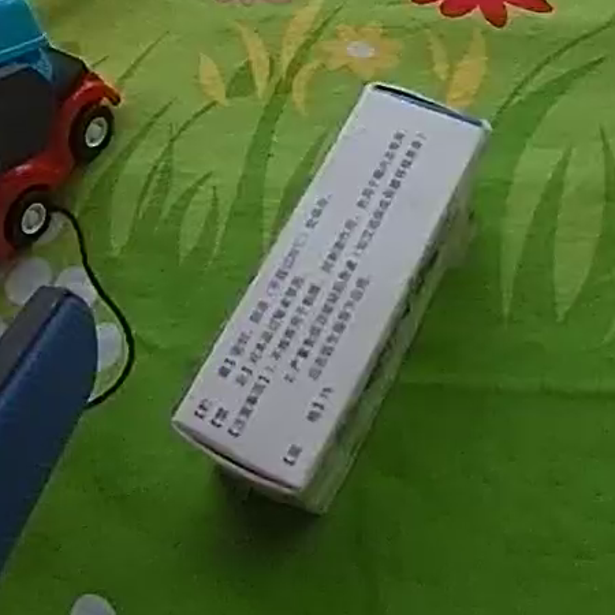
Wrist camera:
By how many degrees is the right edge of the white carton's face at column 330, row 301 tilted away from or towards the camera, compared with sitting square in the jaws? 3° towards.
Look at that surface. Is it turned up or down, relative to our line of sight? Up.
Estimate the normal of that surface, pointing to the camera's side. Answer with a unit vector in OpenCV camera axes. x=-0.15, y=-0.35, z=-0.92
